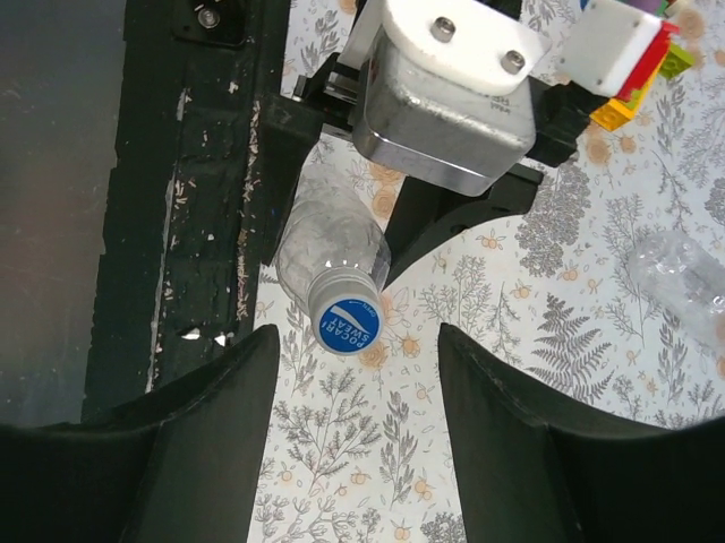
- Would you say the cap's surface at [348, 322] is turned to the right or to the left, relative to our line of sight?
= Right
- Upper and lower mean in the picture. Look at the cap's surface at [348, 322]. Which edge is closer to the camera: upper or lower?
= The upper edge
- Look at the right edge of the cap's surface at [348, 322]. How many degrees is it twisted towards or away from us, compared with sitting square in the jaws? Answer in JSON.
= {"direction": "away", "degrees": 11}
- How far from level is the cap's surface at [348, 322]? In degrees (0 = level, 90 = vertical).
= 26°
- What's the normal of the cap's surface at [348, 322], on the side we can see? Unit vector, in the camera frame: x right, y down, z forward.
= [0.18, 0.35, -0.92]
